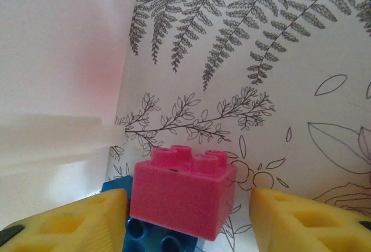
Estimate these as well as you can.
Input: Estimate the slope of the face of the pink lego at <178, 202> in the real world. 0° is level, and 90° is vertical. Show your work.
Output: Normal (right, down, forward): x=-0.32, y=0.03, z=-0.95
Up: x=-0.38, y=-0.01, z=-0.93
Result: 4 deg
